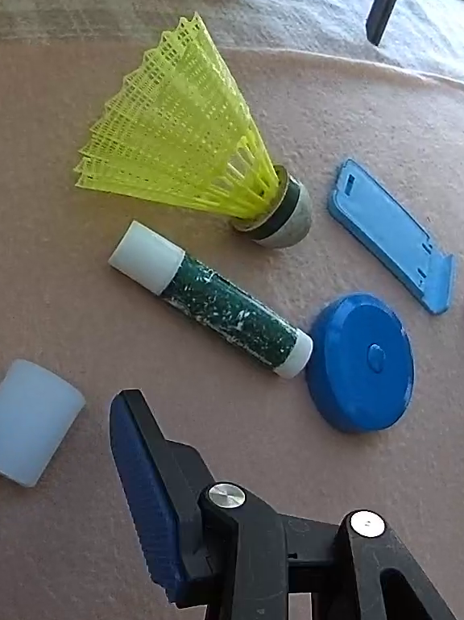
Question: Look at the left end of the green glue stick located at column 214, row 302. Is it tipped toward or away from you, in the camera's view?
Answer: toward

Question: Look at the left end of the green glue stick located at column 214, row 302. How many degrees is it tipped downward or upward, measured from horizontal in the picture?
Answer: 34° up

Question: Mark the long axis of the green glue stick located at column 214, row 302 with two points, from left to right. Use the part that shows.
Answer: column 120, row 241 and column 305, row 364

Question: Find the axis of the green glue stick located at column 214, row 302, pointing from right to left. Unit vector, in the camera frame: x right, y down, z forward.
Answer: x=-0.80, y=-0.52, z=-0.30

